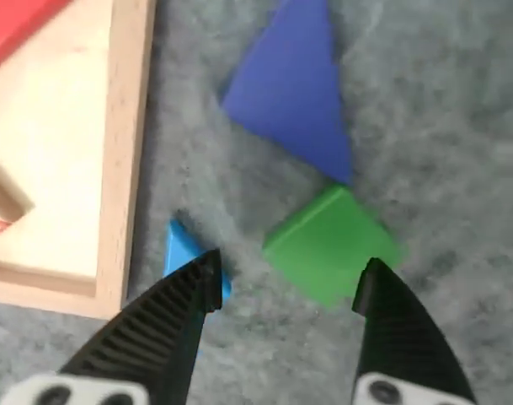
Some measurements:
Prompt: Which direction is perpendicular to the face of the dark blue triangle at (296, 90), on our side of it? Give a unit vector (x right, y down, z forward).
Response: x=0.05, y=0.42, z=-0.91

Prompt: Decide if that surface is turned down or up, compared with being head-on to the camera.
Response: down

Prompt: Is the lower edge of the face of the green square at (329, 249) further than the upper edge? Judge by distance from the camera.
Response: yes

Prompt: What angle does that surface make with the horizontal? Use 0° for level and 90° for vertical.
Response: 2 deg

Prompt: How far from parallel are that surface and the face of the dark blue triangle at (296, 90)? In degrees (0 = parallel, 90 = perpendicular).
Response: 1 deg

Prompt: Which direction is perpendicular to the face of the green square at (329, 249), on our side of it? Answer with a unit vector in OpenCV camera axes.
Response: x=0.03, y=0.41, z=-0.91

